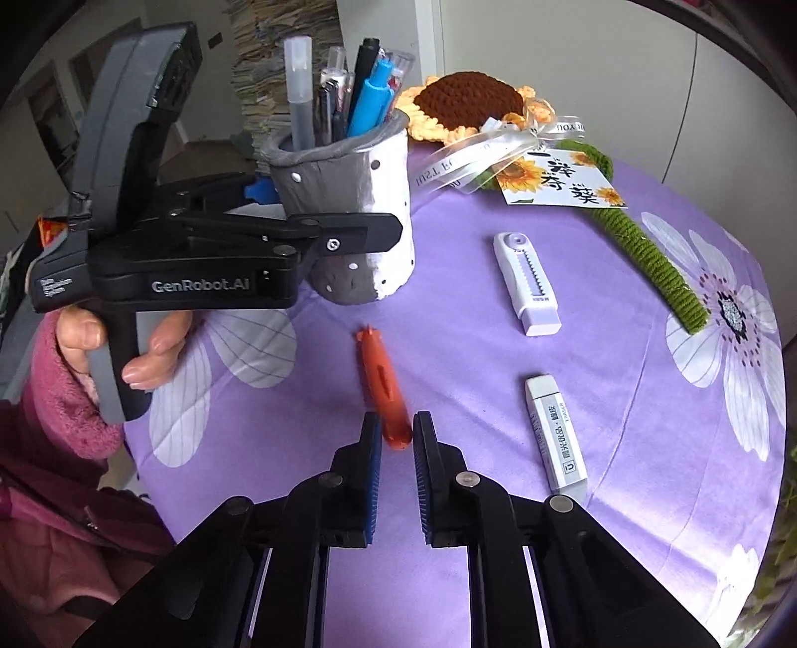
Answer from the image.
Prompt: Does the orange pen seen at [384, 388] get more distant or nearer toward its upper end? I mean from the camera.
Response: more distant

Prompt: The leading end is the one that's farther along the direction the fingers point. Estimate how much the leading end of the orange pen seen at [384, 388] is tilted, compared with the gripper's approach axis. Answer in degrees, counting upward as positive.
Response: 42

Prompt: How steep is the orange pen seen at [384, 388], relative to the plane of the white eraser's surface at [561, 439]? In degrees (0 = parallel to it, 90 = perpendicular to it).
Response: 1°

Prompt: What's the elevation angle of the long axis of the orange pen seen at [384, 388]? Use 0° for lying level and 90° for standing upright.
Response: 1°

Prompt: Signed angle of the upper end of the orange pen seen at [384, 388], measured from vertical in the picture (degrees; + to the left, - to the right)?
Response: 18

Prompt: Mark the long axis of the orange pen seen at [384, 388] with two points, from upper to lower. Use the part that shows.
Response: [364, 326] and [403, 448]

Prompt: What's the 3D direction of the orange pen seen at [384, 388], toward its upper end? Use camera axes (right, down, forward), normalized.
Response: [-0.30, -0.77, 0.56]

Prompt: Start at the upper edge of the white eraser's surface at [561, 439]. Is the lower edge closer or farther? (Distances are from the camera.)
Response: closer

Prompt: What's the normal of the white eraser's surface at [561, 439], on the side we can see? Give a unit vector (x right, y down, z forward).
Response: [-0.09, -0.58, -0.81]

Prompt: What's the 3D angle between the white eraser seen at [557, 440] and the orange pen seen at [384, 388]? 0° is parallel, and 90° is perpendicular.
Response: 9°

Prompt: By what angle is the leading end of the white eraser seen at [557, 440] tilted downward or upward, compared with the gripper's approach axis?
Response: 42° up

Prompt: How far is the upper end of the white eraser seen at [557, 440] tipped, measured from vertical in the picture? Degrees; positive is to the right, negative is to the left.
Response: -17

